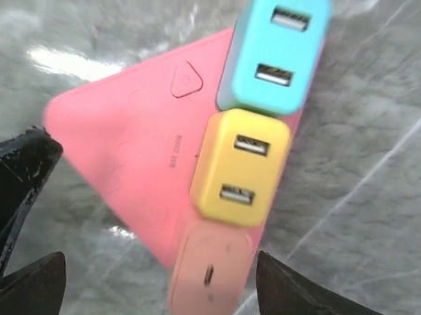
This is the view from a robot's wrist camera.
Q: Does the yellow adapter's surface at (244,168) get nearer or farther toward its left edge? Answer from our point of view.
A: Nearer
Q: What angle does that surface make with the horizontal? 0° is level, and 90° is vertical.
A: 9°
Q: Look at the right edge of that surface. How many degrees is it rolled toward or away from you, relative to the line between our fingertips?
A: 1° toward
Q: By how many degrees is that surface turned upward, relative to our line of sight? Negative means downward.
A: -5
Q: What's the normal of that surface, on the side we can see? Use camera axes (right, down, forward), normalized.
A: [0.08, 0.05, -1.00]
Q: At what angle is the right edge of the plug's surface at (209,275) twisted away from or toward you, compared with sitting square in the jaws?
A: 0°
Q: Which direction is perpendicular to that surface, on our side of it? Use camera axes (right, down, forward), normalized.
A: [0.10, 0.05, -0.99]
